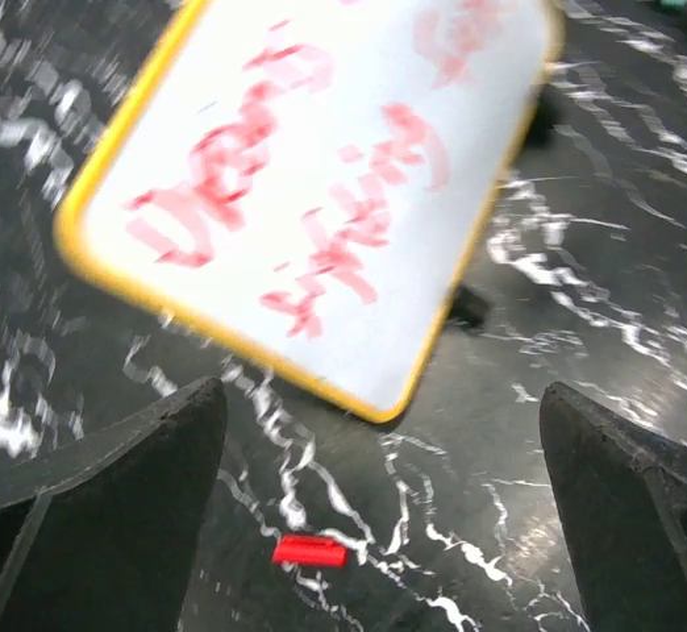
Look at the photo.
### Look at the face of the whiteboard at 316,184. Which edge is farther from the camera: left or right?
right

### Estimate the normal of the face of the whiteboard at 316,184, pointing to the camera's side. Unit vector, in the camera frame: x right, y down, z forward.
(0.67, 0.16, -0.72)

